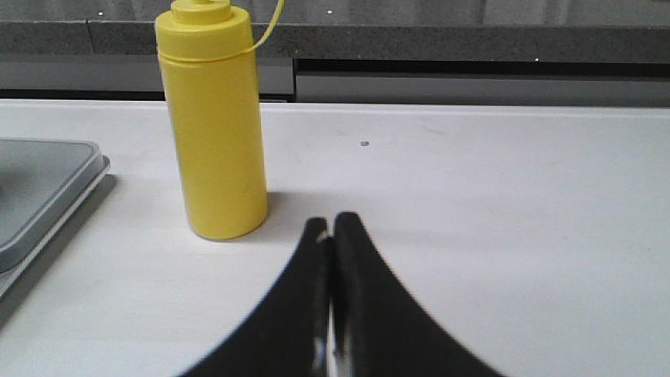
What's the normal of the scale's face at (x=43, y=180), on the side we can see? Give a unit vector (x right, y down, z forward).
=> (0.00, -0.81, -0.59)
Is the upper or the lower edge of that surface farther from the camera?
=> The upper edge.
